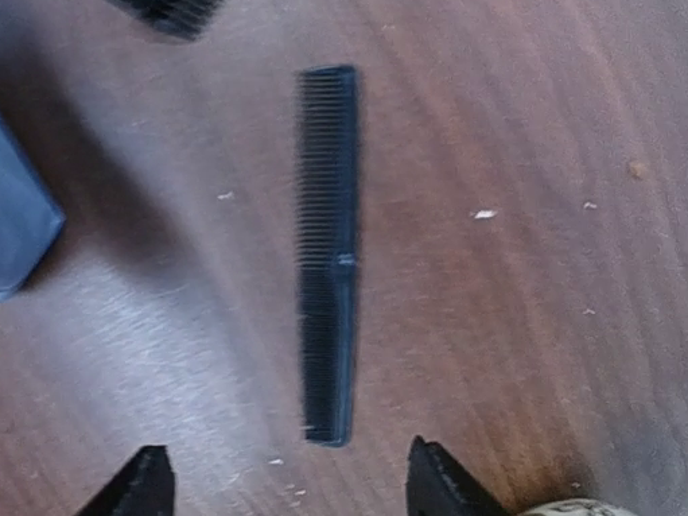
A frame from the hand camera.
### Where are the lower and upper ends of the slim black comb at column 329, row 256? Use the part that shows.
column 325, row 446 and column 328, row 65

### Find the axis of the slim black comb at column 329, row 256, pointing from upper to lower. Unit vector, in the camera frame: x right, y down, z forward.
(-0.01, 0.99, 0.14)

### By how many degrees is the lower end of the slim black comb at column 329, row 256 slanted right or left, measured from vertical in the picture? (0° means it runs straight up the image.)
1° left

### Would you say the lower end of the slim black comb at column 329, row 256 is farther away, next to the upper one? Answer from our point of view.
yes

